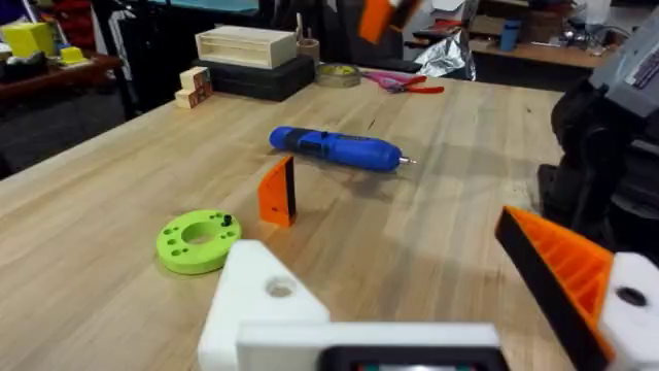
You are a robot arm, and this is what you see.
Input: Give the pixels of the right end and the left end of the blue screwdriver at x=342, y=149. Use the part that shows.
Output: x=415, y=164 and x=270, y=135
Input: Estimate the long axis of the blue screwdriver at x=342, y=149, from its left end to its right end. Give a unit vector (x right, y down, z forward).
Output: x=0.91, y=0.22, z=-0.36
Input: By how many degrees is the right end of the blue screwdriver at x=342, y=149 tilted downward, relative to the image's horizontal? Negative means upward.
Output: 11
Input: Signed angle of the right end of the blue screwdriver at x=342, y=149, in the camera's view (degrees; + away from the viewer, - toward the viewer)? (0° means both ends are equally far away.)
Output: -21
